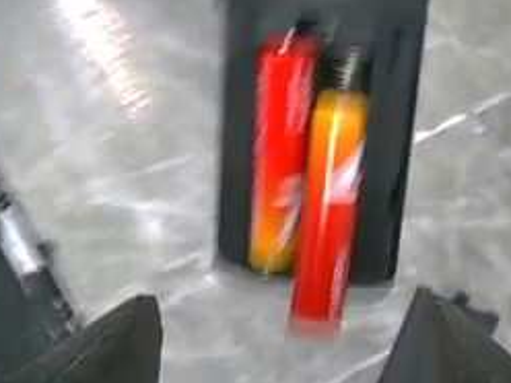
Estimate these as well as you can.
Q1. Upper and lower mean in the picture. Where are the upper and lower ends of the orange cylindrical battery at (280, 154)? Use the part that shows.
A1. (289, 32) and (271, 273)

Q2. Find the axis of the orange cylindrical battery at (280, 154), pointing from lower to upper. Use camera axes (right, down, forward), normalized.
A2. x=0.06, y=-0.95, z=-0.32

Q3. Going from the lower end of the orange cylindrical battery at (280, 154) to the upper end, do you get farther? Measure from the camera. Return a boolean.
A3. false

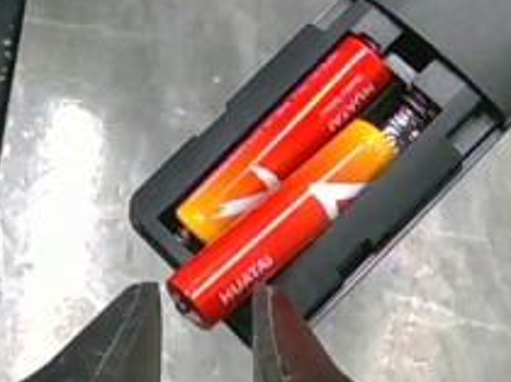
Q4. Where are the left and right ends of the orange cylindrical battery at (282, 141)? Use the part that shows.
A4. (187, 229) and (377, 52)

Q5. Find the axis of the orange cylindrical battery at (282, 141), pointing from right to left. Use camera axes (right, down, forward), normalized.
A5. x=-0.73, y=0.68, z=-0.08

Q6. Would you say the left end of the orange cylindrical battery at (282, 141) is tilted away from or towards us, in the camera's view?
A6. towards us

